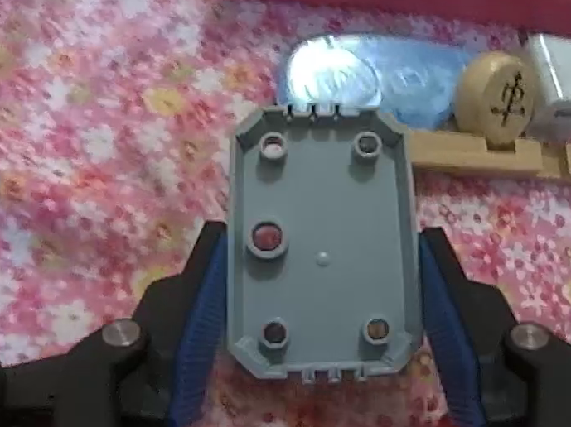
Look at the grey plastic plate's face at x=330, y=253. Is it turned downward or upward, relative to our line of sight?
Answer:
Upward.
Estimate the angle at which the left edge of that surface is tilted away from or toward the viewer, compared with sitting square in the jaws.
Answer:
Toward the viewer by 3 degrees.
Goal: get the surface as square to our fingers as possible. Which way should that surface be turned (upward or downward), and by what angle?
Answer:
Turn it downward by 42 degrees.
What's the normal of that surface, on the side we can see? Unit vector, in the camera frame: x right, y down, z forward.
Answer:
x=0.00, y=-0.25, z=-0.97
